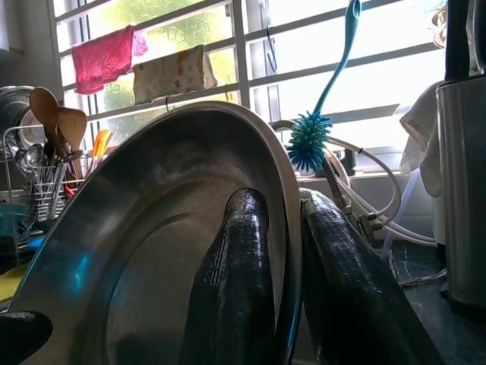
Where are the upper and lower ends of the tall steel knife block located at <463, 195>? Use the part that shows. <460, 80> and <467, 314>
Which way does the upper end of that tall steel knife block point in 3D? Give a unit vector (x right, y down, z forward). (-0.05, -1.00, -0.04)
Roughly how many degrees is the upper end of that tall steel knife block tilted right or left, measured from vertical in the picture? 2 degrees left.
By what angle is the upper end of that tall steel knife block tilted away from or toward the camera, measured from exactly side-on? 6 degrees toward.
